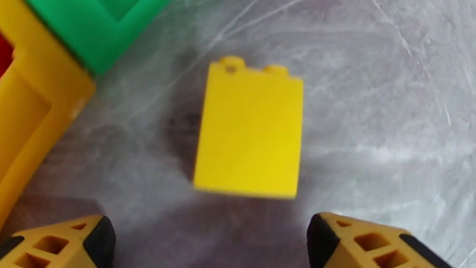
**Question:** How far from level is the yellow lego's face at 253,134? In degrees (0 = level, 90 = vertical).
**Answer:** 2°

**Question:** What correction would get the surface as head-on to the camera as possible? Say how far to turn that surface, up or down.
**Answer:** turn it 7° down

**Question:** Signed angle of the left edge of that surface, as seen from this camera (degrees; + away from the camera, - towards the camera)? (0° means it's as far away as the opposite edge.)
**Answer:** -13

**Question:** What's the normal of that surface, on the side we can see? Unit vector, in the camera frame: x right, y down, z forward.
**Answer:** [0.17, -0.12, -0.98]

